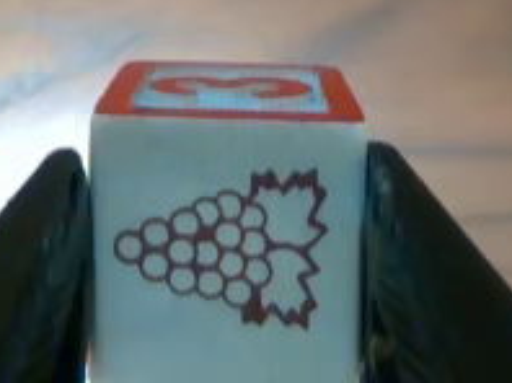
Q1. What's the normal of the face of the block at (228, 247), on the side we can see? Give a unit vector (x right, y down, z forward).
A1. [0.03, 0.27, -0.96]

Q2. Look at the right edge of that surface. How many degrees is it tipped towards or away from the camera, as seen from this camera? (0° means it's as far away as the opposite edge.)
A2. 0°

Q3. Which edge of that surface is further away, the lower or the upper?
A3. the lower edge

